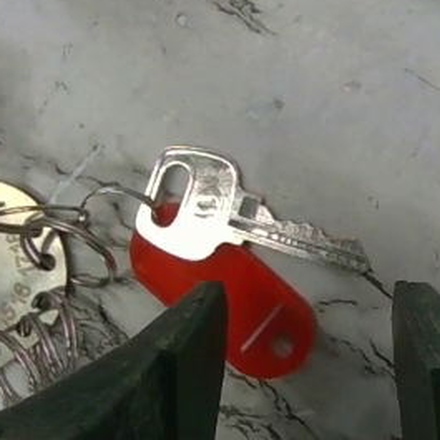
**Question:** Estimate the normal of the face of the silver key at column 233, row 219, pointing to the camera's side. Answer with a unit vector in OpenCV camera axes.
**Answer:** [-0.28, 0.03, -0.96]

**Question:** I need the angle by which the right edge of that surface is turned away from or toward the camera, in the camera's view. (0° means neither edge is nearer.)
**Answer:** toward by 15°

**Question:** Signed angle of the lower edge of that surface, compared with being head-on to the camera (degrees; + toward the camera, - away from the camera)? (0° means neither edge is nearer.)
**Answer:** -2

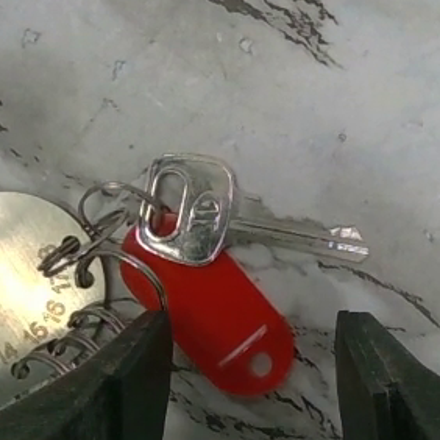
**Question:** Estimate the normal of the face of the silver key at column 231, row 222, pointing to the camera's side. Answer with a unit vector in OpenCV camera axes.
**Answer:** [-0.05, 0.05, -1.00]

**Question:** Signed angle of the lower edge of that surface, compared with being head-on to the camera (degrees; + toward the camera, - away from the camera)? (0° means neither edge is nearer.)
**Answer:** -3

